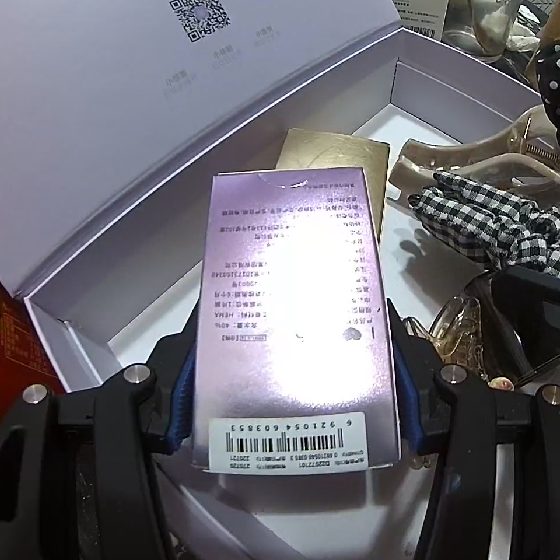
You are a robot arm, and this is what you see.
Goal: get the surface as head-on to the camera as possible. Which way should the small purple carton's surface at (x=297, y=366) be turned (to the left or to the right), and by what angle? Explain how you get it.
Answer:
Normal (right, down, forward): [-0.09, -0.40, -0.91]
Result: turn it to the right by 3 deg
